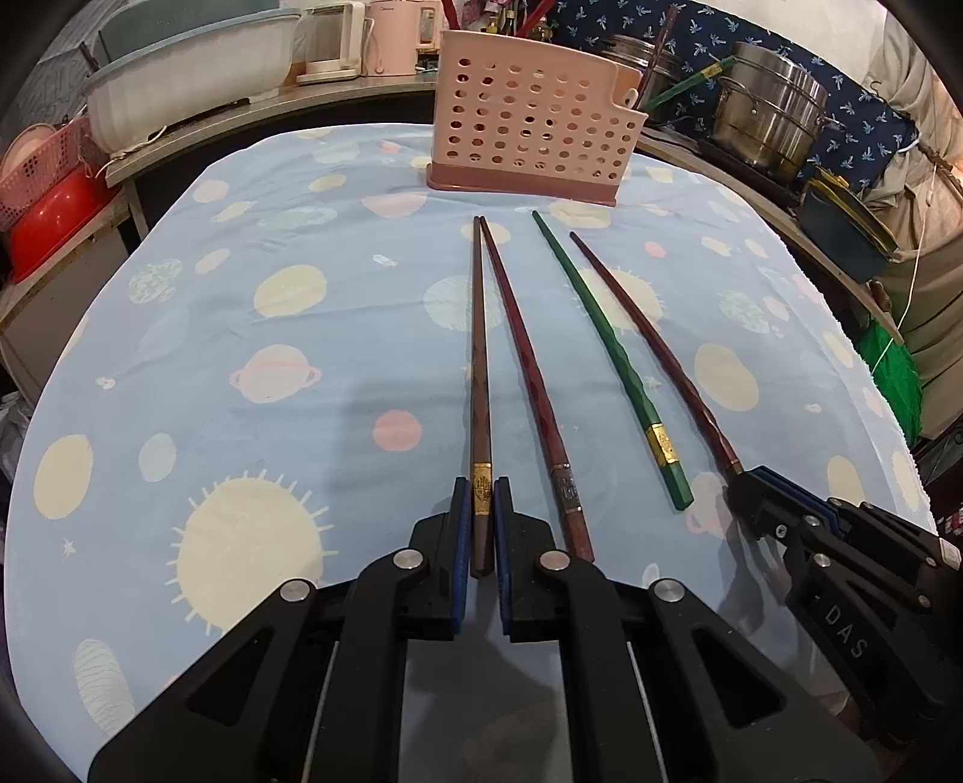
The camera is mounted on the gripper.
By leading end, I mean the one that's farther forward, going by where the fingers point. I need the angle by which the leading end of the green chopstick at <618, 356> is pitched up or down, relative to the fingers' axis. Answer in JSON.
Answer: {"direction": "up", "degrees": 38}
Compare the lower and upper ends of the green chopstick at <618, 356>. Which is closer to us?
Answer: the lower end
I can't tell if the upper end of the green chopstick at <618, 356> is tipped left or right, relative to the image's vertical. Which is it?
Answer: left
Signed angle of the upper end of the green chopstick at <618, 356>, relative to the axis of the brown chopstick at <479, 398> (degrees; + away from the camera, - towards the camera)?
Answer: -6
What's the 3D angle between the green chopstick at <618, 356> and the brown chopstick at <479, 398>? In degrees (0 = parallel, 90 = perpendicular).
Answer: 9°
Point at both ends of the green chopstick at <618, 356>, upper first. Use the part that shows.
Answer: <533, 212> and <686, 509>
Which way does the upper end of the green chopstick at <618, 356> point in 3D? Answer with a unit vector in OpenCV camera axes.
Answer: [-0.17, -0.79, 0.58]
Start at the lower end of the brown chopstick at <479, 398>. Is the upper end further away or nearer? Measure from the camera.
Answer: further away
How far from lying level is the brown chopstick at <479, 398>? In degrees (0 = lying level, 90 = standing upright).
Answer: 2°
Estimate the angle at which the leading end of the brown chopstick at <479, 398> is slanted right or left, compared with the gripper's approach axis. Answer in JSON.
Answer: {"direction": "left", "degrees": 1}
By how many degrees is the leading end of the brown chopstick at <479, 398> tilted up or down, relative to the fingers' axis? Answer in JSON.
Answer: {"direction": "up", "degrees": 36}
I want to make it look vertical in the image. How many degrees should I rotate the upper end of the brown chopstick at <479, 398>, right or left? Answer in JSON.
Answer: {"turn": "right", "degrees": 1}
